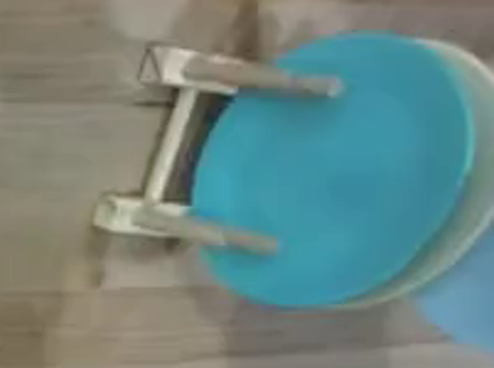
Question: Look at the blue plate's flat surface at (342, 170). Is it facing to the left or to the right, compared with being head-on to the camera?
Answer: to the left

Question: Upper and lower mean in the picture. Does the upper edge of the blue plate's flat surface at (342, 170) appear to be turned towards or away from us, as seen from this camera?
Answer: away from us

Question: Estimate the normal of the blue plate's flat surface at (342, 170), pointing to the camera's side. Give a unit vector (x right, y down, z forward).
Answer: [-0.52, -0.15, -0.84]

